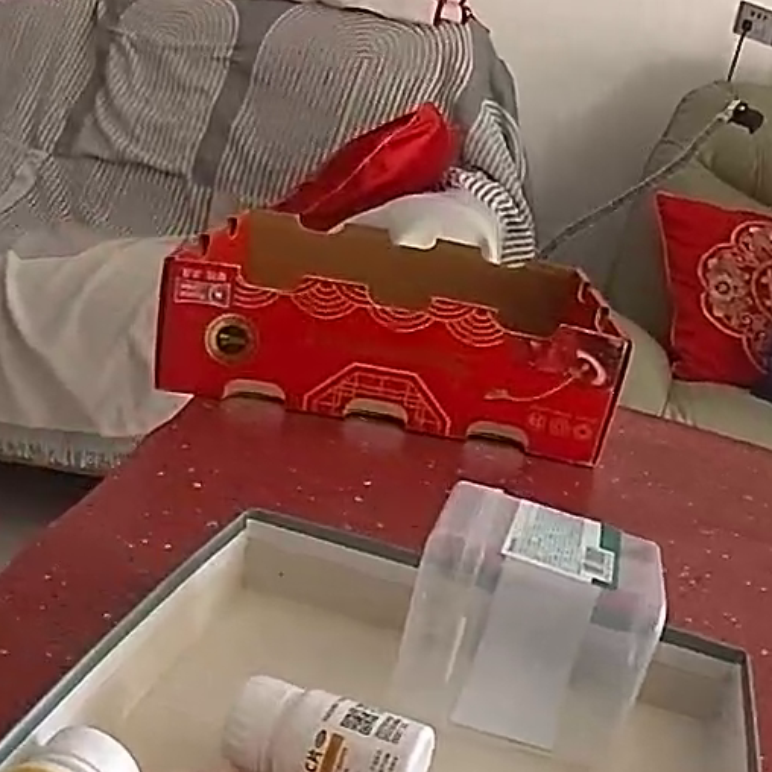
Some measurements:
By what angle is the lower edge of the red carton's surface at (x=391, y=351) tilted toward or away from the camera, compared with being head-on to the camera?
17° away from the camera
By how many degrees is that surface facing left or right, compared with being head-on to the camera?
4° left
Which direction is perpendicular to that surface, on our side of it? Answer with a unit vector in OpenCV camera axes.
[-0.06, 0.32, -0.94]
